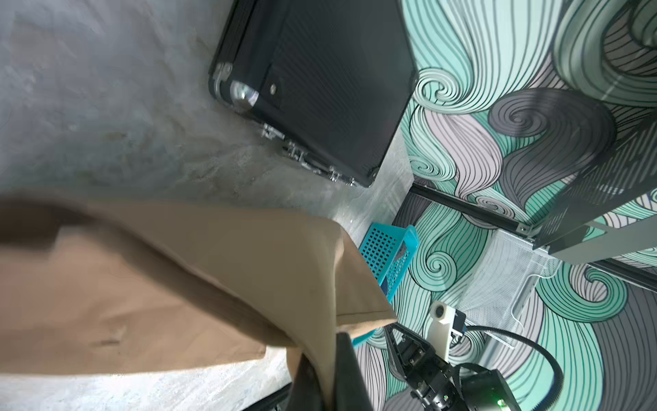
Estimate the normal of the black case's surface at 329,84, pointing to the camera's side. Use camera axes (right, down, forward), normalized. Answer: (0.78, 0.36, -0.52)
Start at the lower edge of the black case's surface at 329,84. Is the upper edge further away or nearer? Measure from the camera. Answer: Nearer
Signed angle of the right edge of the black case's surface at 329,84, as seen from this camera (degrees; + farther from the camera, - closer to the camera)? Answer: 52
